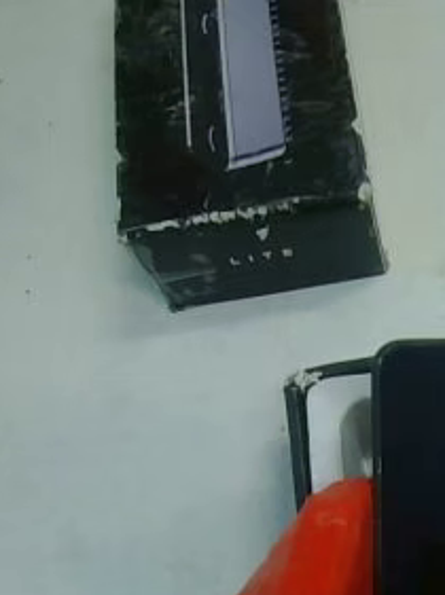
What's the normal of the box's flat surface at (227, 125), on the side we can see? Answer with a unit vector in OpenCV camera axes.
[-0.31, -0.57, -0.76]
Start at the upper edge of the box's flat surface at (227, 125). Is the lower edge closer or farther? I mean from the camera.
closer
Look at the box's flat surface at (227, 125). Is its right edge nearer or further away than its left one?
nearer
